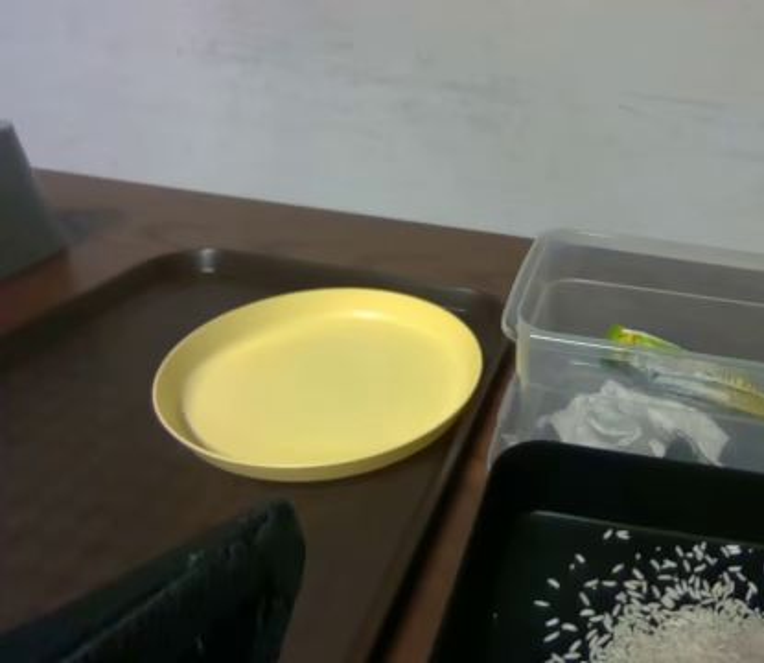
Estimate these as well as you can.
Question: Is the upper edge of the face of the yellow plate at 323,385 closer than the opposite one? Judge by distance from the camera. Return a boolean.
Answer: False

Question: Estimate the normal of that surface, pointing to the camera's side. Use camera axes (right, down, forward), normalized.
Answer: (-0.07, -0.83, -0.55)

